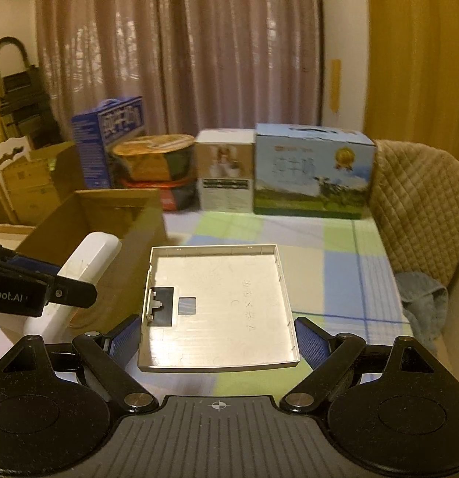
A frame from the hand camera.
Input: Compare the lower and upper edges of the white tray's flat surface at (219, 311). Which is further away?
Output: upper
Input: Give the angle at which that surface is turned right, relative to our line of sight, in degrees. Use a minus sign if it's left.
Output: 0
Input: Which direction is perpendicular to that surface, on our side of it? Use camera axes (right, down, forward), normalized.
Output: (0.03, -0.69, -0.72)
